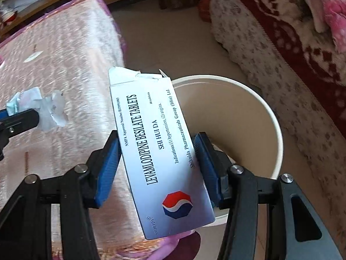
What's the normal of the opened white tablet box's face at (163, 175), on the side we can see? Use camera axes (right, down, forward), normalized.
x=0.14, y=-0.31, z=-0.94
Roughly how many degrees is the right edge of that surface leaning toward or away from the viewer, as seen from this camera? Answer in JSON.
{"direction": "away", "degrees": 6}
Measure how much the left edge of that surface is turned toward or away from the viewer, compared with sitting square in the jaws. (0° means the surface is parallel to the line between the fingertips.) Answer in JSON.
{"direction": "toward", "degrees": 3}
